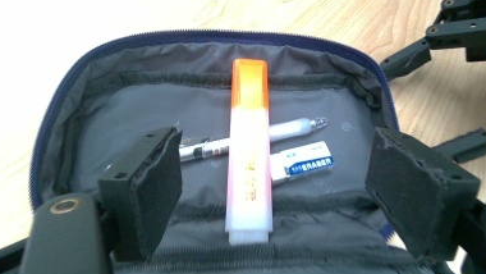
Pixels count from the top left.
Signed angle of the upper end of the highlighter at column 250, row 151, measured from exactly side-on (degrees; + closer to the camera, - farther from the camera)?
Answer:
-28
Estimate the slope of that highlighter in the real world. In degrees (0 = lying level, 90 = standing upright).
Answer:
2 degrees
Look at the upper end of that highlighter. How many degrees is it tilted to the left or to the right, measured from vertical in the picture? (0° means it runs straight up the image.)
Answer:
to the right by 1 degree
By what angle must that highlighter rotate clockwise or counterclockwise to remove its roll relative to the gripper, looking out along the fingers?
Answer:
0 degrees
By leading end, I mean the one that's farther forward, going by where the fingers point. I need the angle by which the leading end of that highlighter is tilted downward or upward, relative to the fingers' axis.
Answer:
upward by 47 degrees
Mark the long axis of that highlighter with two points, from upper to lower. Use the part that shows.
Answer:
column 251, row 59 and column 249, row 243
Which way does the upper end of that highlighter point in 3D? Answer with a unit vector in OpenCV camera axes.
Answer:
[0.02, -0.88, 0.47]
